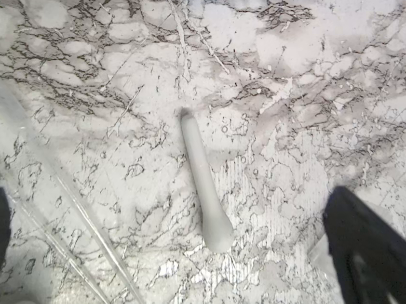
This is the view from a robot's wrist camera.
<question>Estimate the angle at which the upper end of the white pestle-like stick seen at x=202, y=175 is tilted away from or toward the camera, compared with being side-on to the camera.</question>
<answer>toward the camera by 14 degrees</answer>
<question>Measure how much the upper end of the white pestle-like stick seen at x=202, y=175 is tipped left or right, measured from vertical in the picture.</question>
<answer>left by 15 degrees</answer>
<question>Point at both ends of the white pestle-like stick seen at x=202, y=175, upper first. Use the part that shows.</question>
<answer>x=184, y=109 and x=222, y=252</answer>
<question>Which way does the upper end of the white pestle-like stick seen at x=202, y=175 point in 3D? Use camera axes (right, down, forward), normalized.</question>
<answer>[-0.27, -0.95, -0.18]</answer>
